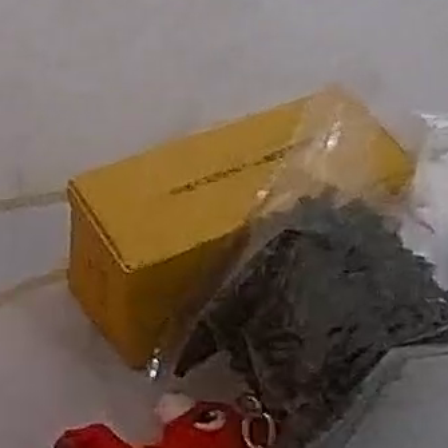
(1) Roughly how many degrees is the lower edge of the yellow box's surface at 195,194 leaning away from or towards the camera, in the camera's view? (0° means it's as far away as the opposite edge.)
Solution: Towards by 45 degrees.
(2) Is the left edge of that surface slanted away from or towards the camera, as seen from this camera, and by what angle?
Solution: 0 degrees.
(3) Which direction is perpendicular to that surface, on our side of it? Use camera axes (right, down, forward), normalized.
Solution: (0.02, -0.68, -0.73)
